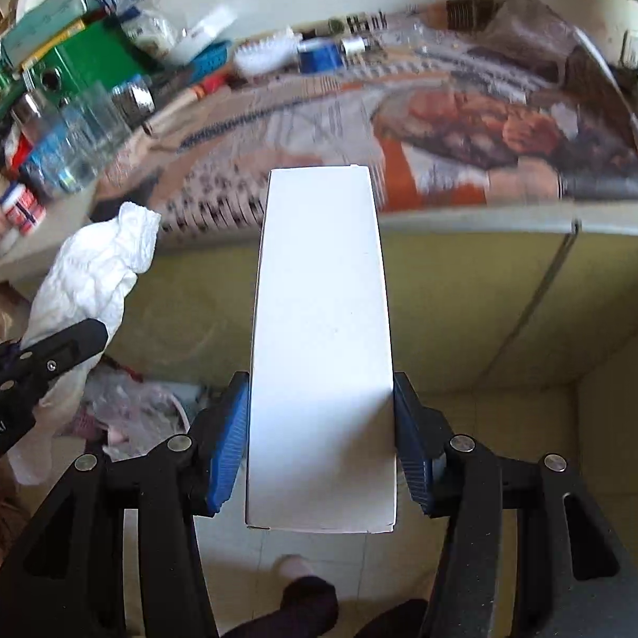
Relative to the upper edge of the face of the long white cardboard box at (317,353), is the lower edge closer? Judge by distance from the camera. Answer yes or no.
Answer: Yes.
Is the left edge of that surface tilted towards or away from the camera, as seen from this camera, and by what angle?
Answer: 3° away from the camera.
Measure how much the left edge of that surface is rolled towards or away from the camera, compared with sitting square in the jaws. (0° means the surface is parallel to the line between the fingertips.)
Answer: 3° away from the camera.
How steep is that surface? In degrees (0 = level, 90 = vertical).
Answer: 12°.
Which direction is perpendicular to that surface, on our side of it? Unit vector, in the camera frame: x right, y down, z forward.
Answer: x=-0.04, y=-0.38, z=-0.92
